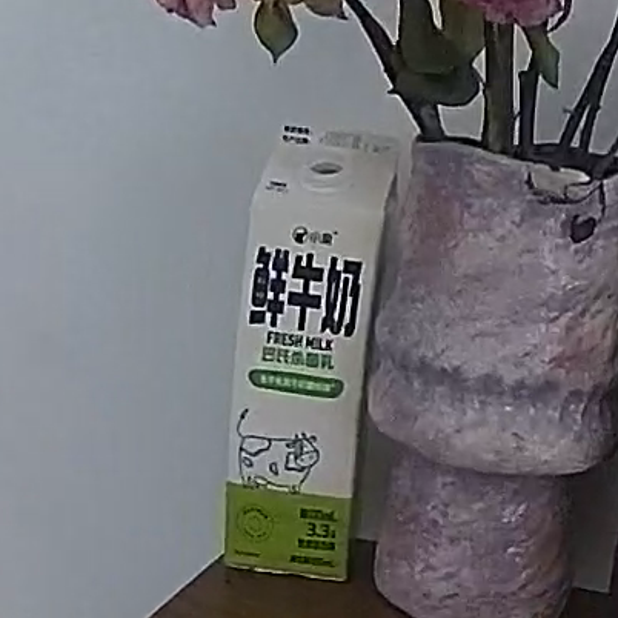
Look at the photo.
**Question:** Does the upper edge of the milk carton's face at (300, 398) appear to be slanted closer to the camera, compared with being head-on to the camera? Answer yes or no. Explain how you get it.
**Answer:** Normal (right, down, forward): [-0.19, 0.18, -0.96]
Result: Yes.

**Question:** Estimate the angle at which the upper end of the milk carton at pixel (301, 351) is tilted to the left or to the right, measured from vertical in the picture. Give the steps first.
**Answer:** Ends: upper (331, 129); lower (287, 575)
Result: 6° right.

